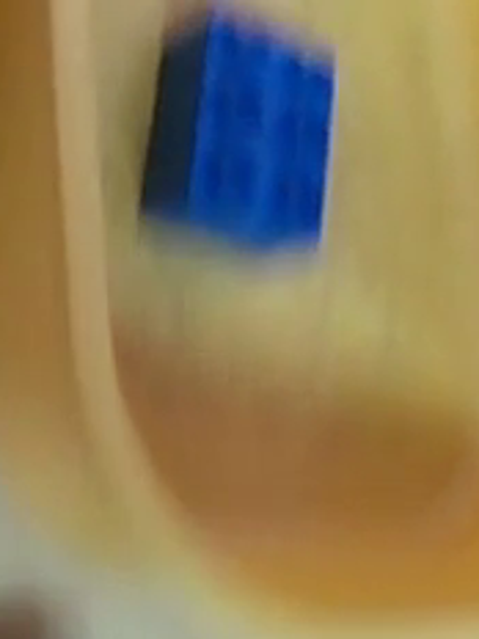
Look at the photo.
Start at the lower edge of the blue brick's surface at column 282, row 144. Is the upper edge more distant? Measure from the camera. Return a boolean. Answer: true
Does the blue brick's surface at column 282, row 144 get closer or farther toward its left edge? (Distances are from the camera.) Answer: closer
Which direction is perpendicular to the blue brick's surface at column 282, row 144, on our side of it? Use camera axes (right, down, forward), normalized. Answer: (0.56, -0.16, -0.81)
